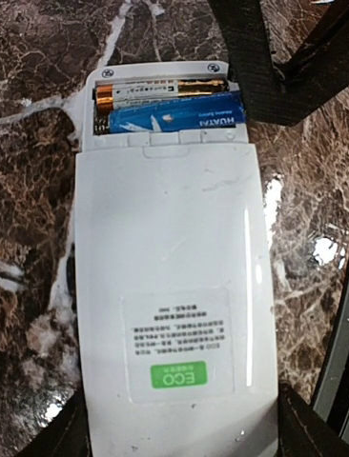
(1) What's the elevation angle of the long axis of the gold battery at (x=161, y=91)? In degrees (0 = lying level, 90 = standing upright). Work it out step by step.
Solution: Ends: right (x=228, y=86); left (x=95, y=99)
Axis, left to right (right, down, forward): [0.99, -0.12, 0.06]
Up: [0.07, -0.16, -0.98]
Result: 1°
